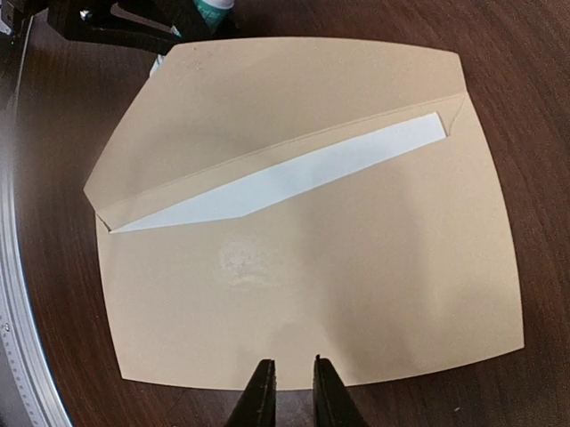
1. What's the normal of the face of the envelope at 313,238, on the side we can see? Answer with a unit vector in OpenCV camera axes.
x=-0.33, y=-0.07, z=-0.94
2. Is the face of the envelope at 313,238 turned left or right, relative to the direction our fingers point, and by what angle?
Left by 20°.
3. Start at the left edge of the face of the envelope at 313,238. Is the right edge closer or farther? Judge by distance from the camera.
Closer.
